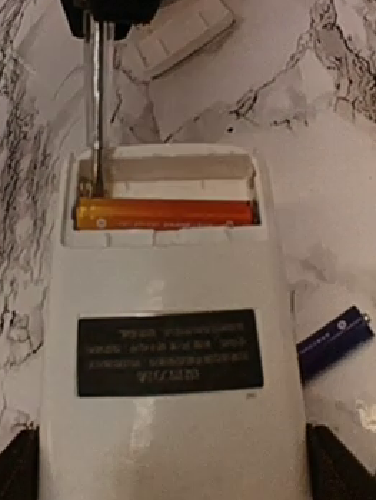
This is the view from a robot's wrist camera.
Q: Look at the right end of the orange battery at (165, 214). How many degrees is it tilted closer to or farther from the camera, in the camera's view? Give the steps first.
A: Ends: right (255, 212); left (75, 214)
Axis, left to right (right, down, forward): [0.99, -0.02, 0.10]
Result: 3 deg farther
